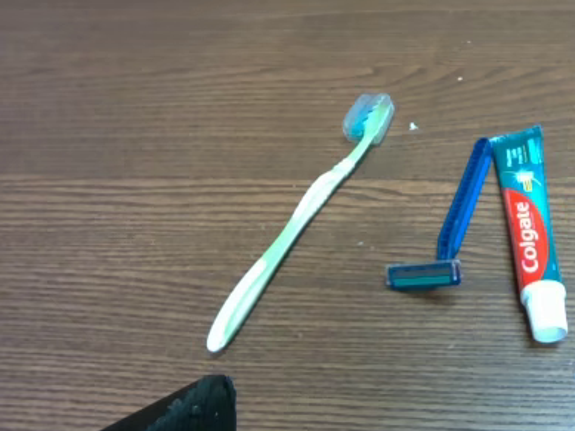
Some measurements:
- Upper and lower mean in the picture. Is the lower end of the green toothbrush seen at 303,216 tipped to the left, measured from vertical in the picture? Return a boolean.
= True
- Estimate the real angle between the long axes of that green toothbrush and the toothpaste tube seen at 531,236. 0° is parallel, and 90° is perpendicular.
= 25 deg
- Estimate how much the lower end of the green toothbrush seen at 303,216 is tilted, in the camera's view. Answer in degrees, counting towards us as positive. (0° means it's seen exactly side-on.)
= 27
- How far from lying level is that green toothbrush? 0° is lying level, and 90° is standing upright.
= 2 deg
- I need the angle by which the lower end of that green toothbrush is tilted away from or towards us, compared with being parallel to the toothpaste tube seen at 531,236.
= Away by 15 deg
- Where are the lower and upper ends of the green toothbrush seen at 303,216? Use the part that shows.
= 205,348 and 392,98
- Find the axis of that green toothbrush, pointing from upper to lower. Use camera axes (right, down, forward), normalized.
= [-0.54, 0.74, -0.41]
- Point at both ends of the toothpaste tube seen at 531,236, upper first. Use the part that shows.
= 512,130 and 549,342
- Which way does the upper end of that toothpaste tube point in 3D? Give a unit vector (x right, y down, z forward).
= [0.18, -0.75, 0.63]
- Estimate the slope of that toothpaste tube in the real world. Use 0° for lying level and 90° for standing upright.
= 1 deg
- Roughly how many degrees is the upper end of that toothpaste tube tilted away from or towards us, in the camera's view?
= Away by 40 deg
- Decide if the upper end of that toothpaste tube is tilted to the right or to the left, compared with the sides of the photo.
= Left
